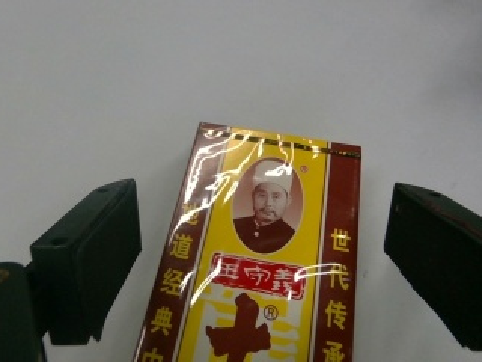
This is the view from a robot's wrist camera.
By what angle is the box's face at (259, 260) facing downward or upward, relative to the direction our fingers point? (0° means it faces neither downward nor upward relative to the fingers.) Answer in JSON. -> {"direction": "up", "degrees": 42}
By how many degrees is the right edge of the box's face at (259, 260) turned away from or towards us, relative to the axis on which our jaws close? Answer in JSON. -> {"direction": "towards", "degrees": 1}
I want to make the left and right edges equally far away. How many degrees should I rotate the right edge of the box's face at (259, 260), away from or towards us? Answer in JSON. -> {"turn": "towards", "degrees": 3}
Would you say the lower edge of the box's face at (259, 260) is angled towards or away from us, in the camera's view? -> towards
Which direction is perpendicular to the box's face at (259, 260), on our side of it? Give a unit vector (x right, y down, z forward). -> [0.01, -0.41, -0.91]
